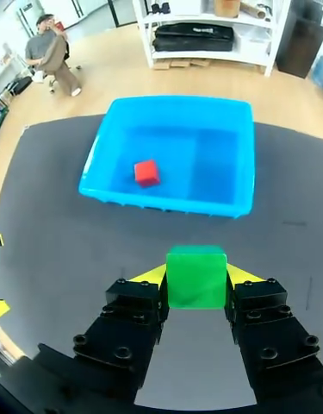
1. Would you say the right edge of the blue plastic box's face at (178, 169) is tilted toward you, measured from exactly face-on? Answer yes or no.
yes
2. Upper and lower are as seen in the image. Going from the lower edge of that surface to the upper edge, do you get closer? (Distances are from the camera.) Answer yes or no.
no
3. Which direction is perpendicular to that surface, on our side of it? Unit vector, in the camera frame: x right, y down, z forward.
(-0.22, -0.21, -0.95)
